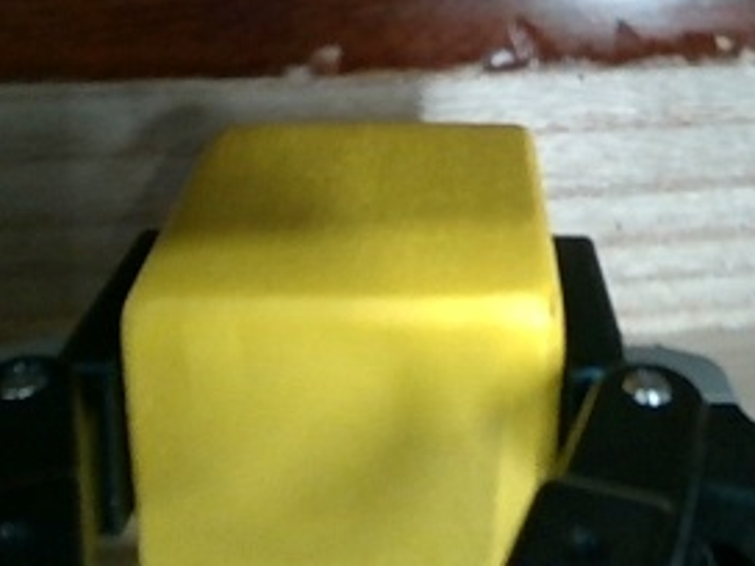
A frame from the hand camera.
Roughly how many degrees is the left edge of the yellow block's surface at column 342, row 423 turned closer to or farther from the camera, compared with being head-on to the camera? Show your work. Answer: Normal (right, down, forward): (-0.06, 0.48, -0.88)
Result: Farther by 6 degrees.
